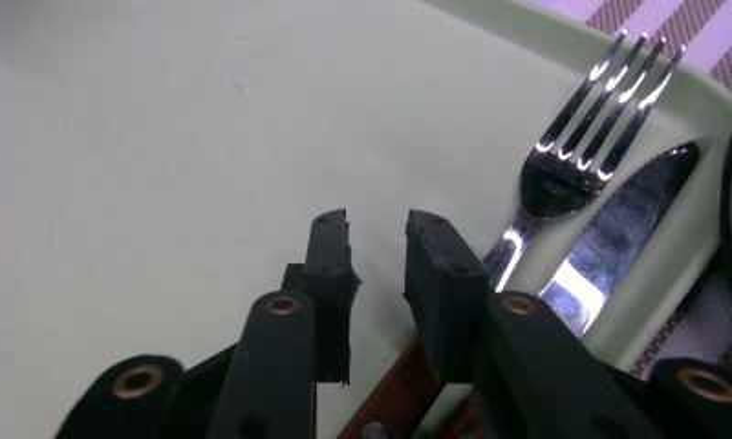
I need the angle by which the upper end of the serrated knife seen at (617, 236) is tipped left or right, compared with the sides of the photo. Right by 35 degrees
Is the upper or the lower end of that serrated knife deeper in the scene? The upper end
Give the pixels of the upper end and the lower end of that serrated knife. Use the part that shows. (686, 139) and (556, 322)
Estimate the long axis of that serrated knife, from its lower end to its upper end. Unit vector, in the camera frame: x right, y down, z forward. x=0.65, y=-0.73, z=0.22
